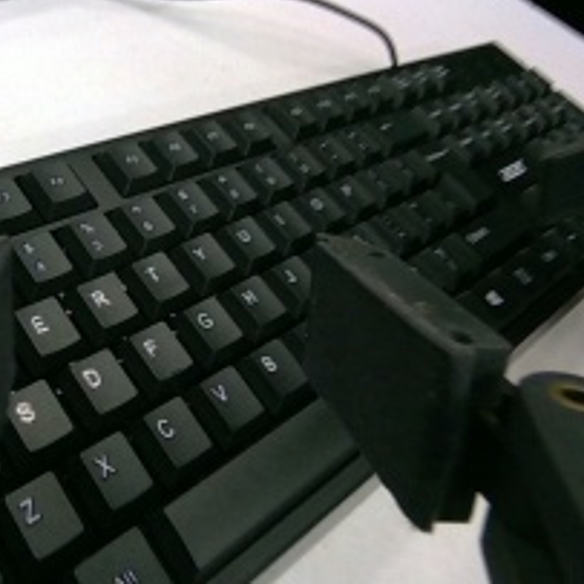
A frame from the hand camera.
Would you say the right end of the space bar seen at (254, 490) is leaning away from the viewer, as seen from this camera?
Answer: yes
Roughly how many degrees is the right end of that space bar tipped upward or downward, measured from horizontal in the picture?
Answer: up by 38°
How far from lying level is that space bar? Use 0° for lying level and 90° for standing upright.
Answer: 0°
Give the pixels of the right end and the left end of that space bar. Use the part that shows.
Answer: (339, 424) and (167, 557)
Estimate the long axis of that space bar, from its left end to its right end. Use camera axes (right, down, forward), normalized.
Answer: (0.61, -0.34, 0.72)
